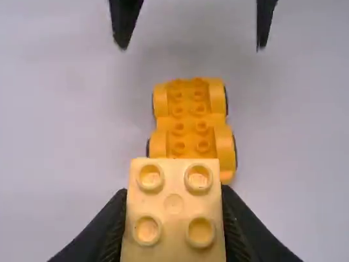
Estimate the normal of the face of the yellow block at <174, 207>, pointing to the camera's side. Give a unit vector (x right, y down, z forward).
x=-0.03, y=-0.41, z=-0.91
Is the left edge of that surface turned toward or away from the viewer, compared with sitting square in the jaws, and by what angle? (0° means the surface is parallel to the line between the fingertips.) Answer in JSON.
{"direction": "away", "degrees": 2}
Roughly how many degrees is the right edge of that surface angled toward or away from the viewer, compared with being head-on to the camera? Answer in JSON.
{"direction": "toward", "degrees": 2}
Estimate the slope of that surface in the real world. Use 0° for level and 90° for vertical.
13°
